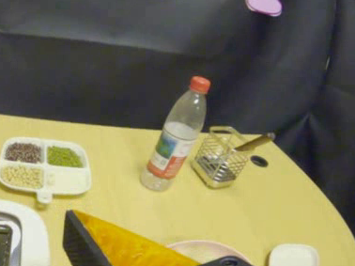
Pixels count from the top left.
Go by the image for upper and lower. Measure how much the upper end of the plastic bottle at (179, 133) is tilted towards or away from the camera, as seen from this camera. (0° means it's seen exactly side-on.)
Towards by 19°.

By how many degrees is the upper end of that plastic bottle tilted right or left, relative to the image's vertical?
Right by 26°.

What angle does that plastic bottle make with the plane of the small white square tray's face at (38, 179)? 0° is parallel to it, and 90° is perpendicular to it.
85°.

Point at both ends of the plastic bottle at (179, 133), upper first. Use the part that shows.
(203, 77) and (149, 188)

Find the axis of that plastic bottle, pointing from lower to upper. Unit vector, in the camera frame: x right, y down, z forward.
[0.37, -0.88, -0.31]

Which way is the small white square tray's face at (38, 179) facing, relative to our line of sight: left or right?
Right.

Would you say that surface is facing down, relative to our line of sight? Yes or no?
No.

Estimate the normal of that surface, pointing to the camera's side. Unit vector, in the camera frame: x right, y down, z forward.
[0.36, -0.85, -0.39]

